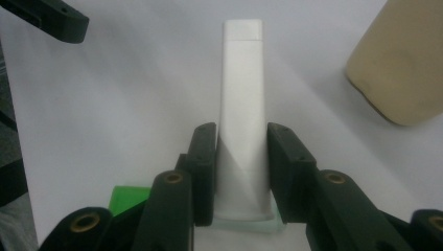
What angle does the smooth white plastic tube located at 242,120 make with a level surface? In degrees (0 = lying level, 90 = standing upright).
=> 12°
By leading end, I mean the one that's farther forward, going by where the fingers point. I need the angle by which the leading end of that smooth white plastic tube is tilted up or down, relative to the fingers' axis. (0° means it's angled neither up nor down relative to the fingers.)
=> up by 57°
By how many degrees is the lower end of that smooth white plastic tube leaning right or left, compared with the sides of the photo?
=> right by 1°
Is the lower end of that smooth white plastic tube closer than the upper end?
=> yes
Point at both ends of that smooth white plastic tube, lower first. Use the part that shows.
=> 243,219 and 241,19
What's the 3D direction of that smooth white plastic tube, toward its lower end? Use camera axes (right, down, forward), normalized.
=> x=-0.01, y=0.97, z=-0.26
